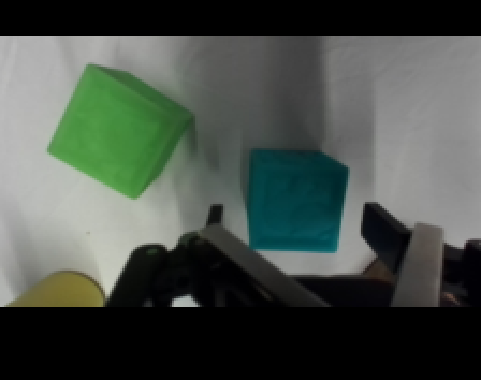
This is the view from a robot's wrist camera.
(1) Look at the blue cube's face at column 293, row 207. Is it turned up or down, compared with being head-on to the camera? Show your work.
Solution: Normal (right, down, forward): x=0.00, y=0.29, z=-0.96
Result: Down.
